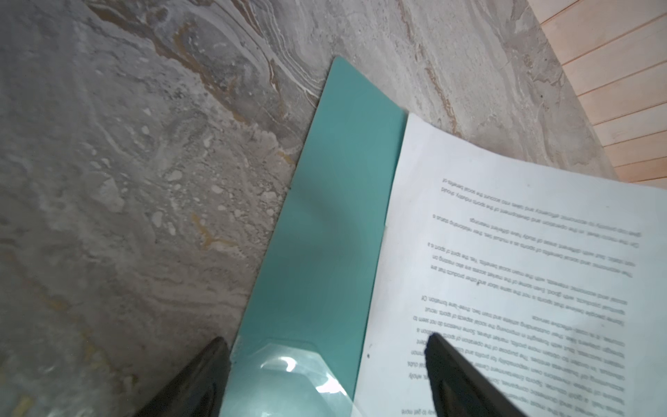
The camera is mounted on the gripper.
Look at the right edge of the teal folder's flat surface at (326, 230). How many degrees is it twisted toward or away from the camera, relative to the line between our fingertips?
28° away
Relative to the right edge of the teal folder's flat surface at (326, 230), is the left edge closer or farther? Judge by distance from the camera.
closer
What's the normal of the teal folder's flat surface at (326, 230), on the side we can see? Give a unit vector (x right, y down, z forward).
x=0.51, y=-0.09, z=-0.85
